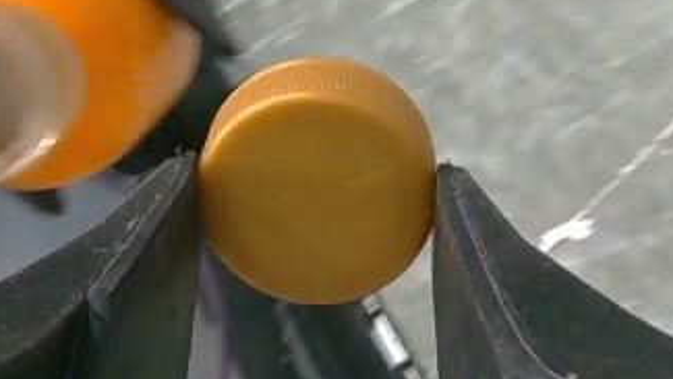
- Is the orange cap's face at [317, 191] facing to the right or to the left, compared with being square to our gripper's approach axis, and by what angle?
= 2 degrees left
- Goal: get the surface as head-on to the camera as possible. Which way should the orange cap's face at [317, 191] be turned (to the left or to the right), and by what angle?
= turn it 4 degrees right
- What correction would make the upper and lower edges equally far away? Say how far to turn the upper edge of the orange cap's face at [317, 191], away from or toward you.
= turn it 22 degrees away from me
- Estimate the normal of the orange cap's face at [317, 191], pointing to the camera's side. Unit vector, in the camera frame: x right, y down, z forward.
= [-0.05, 0.38, -0.93]
